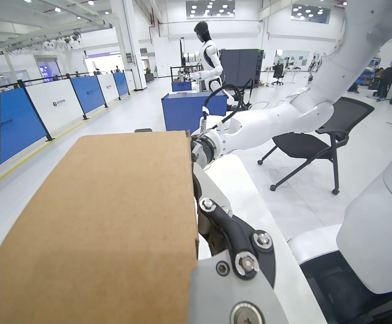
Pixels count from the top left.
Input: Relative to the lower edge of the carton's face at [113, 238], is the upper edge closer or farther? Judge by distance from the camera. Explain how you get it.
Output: Normal (right, down, forward): [0.06, -0.69, -0.72]
Result: farther
